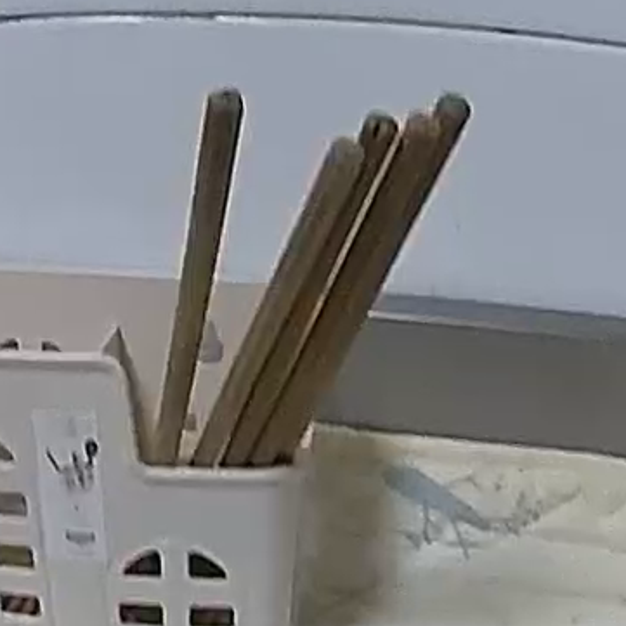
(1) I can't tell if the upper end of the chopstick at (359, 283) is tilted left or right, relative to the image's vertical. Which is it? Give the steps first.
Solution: Ends: upper (452, 92); lower (263, 474)
Result: right
